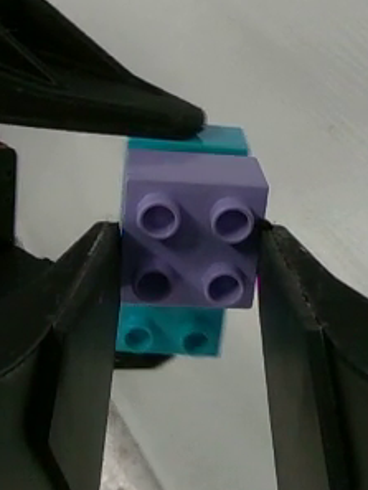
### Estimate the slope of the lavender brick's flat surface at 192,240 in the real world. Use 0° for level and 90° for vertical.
43 deg.

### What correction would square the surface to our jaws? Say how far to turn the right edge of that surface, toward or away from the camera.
Turn it toward the camera by 1 deg.

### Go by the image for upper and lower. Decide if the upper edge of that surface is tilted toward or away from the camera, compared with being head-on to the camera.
Toward.

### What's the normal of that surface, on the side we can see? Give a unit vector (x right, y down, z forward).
(-0.01, 0.40, -0.92)

